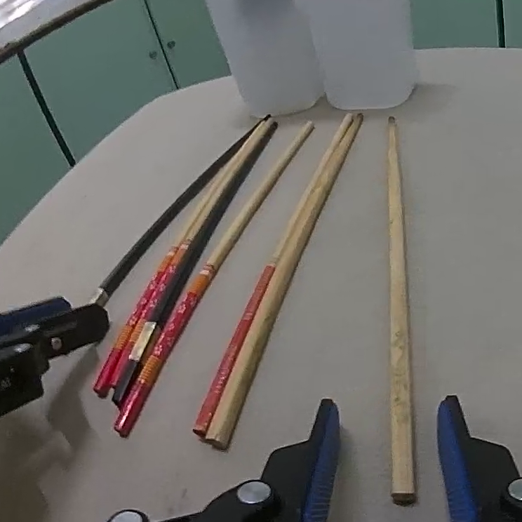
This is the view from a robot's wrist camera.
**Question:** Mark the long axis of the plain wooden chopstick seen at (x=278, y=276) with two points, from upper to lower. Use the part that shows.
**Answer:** (x=356, y=112) and (x=213, y=446)

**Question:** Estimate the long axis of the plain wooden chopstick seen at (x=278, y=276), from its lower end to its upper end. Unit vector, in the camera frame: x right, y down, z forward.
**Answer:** x=0.34, y=-0.68, z=0.65

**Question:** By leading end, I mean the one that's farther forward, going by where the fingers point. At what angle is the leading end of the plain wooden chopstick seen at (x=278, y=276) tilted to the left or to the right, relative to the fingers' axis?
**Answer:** Right by 10°

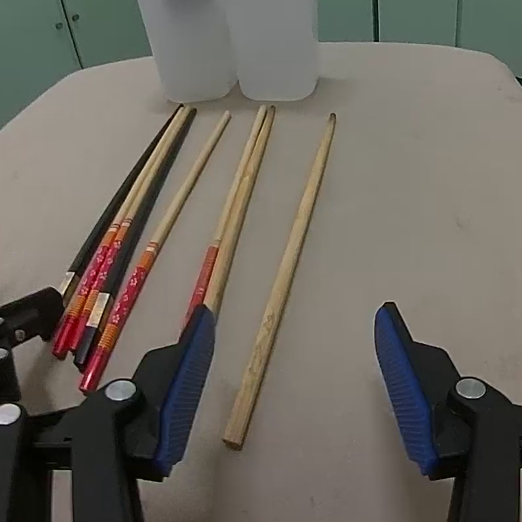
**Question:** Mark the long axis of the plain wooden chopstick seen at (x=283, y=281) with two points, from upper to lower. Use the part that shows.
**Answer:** (x=335, y=114) and (x=230, y=447)

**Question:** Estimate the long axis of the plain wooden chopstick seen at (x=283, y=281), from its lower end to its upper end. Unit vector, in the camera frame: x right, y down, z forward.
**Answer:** x=0.28, y=-0.74, z=0.61

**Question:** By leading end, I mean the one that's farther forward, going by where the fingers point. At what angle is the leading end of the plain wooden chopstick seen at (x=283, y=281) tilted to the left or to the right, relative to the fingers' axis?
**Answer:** Right by 14°

